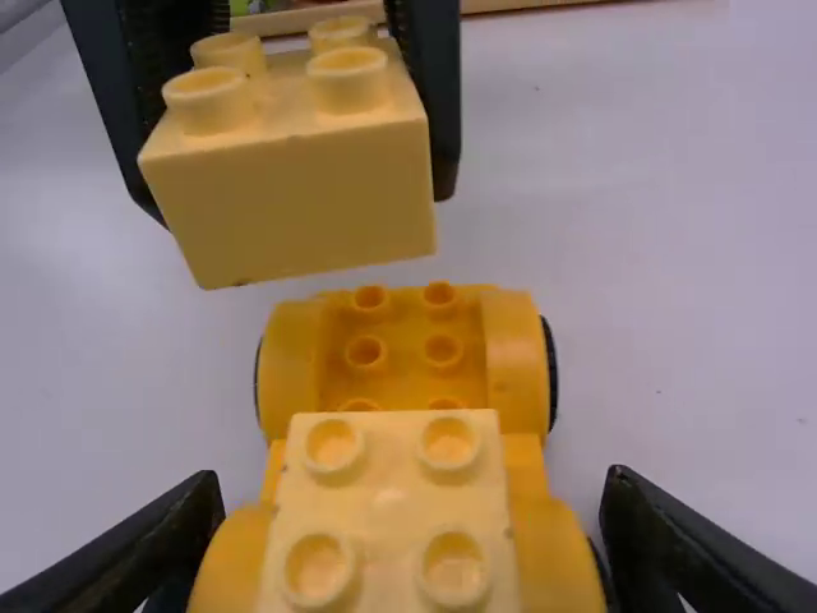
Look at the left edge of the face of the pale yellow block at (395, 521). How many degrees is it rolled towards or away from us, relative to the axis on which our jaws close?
Away from us by 3°.
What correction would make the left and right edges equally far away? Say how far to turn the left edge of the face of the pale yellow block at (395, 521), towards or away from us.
Turn it towards us by 6°.
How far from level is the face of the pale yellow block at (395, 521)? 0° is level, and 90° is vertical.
2°.
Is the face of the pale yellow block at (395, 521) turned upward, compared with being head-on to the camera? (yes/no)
Yes.
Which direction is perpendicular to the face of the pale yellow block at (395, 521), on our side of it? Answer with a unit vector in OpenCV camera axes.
(-0.07, -0.72, -0.69)
